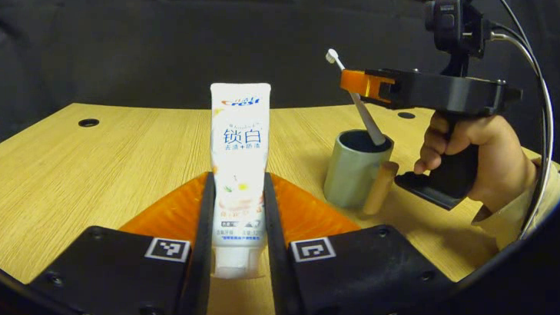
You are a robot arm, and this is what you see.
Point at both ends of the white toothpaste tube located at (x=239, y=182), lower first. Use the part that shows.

(x=238, y=278) and (x=240, y=83)

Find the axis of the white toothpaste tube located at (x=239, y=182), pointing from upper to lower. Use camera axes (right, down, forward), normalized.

x=0.05, y=0.99, z=-0.11

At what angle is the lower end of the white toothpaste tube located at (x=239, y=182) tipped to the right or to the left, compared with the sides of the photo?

0°

